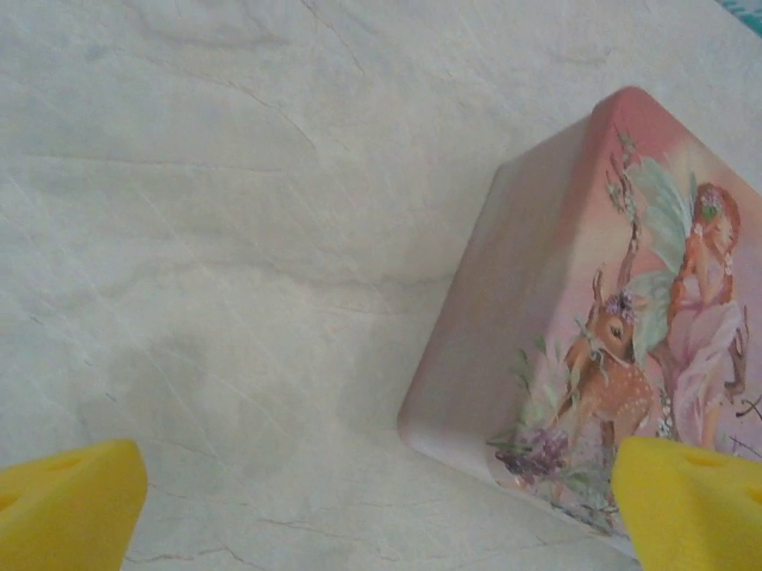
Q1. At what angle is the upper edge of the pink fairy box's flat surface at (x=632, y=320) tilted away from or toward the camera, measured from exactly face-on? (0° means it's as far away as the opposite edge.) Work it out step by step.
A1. Normal (right, down, forward): [0.43, -0.14, -0.89]
Result: 8 degrees away

